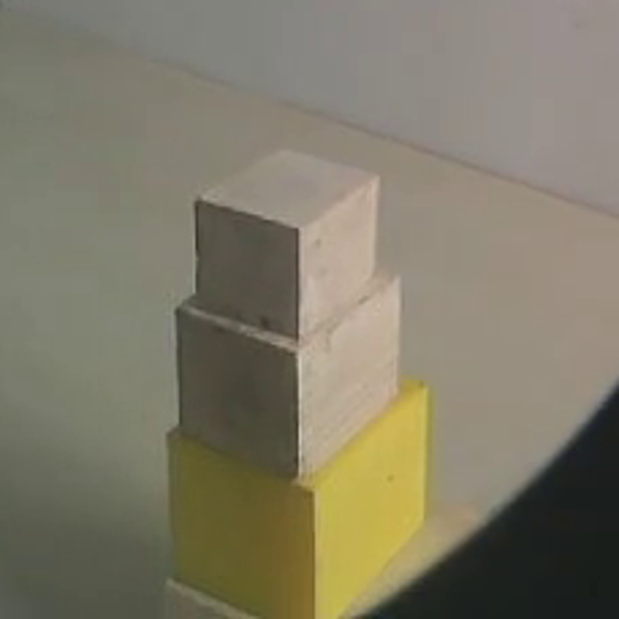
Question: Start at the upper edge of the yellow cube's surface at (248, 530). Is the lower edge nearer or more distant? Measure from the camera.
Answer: More distant.

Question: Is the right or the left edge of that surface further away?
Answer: Left.

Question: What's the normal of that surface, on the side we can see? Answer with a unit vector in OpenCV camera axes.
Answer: [-0.65, 0.42, -0.63]

